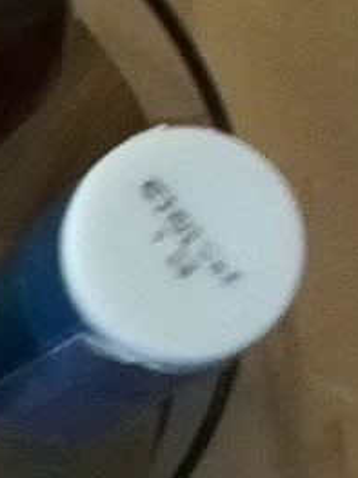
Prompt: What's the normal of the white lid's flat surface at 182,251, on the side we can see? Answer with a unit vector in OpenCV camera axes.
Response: x=0.37, y=-0.33, z=-0.87

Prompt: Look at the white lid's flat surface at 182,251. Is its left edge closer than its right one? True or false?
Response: True.

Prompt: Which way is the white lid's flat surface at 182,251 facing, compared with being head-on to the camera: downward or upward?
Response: Upward.

